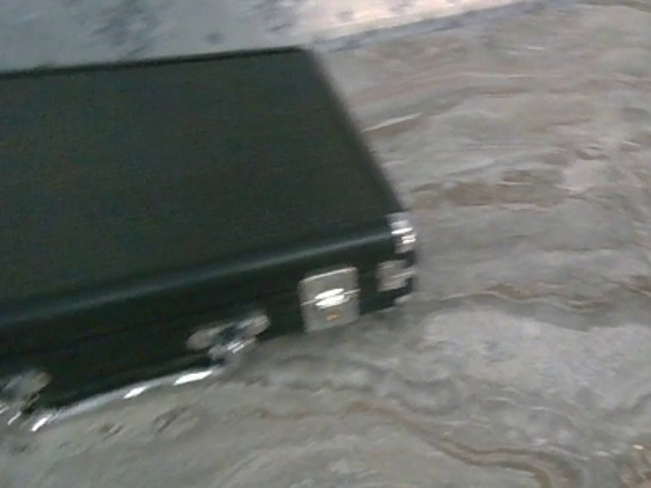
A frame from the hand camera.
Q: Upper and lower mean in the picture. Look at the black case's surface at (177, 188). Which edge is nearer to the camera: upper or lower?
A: the lower edge
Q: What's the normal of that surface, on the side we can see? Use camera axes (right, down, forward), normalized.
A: x=-0.05, y=-0.71, z=-0.71
